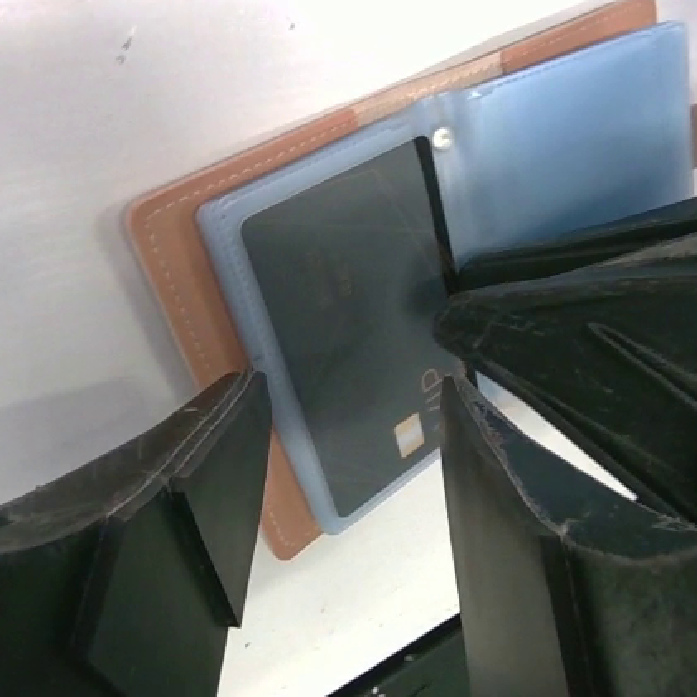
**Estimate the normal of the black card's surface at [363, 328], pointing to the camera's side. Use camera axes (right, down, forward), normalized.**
x=0.51, y=0.30, z=-0.81

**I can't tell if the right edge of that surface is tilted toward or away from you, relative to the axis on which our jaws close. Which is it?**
away

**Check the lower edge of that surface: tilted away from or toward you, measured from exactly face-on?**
away

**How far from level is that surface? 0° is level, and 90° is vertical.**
2 deg

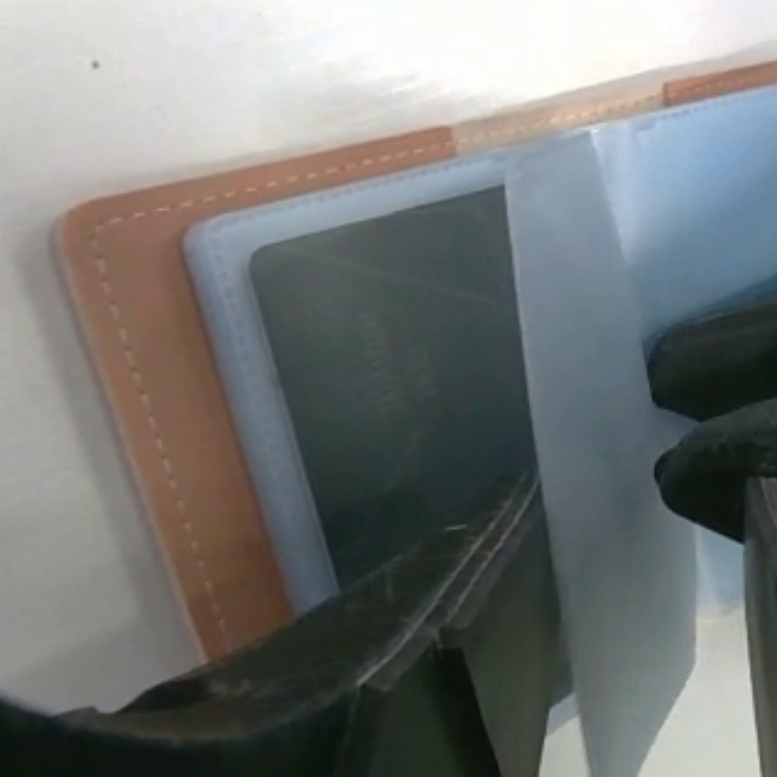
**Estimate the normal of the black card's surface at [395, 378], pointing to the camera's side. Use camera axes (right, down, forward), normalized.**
x=0.45, y=0.10, z=-0.89

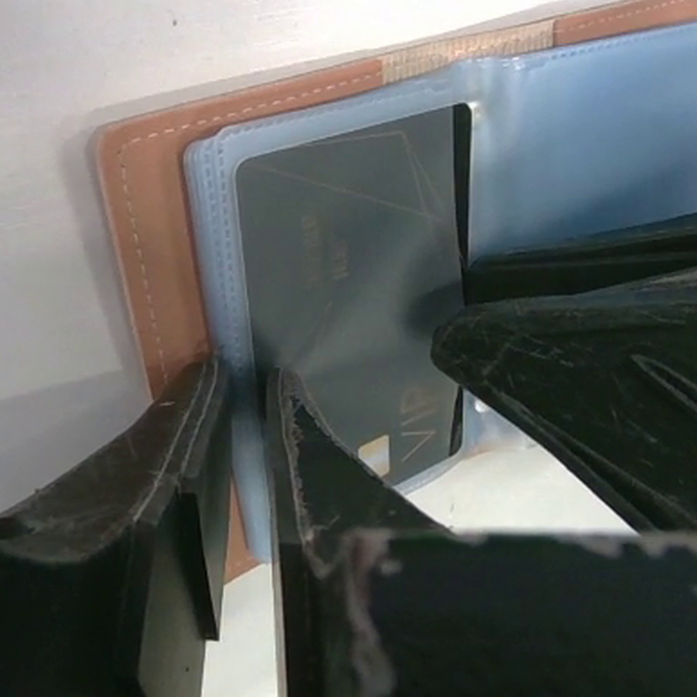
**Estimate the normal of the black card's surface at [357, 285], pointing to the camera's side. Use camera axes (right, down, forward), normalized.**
x=0.51, y=0.36, z=-0.78

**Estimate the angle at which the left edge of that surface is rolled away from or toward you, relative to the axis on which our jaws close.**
toward by 26 deg

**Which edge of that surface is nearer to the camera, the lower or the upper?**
upper

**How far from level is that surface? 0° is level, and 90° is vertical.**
3 deg

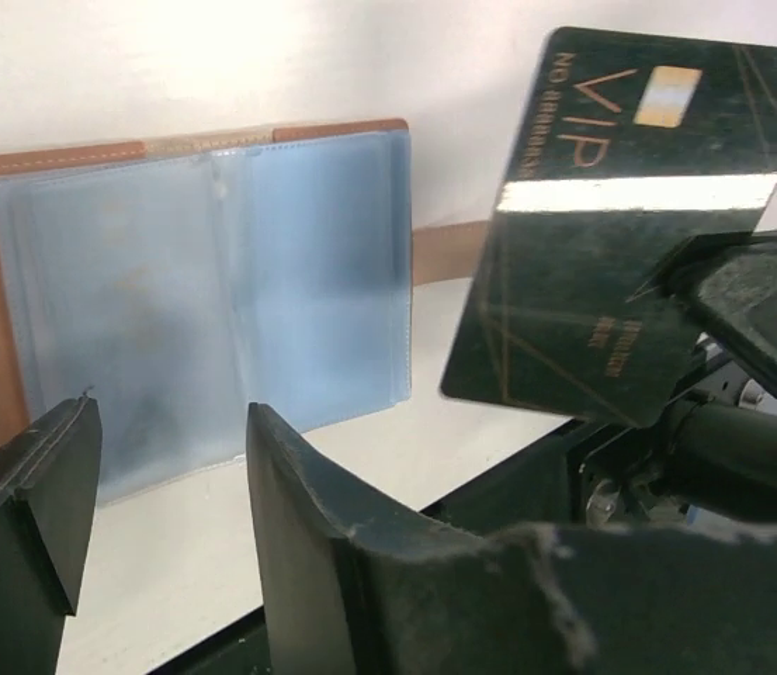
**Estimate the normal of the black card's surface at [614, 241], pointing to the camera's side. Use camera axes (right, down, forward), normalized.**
x=0.16, y=0.36, z=-0.92

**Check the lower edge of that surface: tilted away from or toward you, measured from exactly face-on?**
away

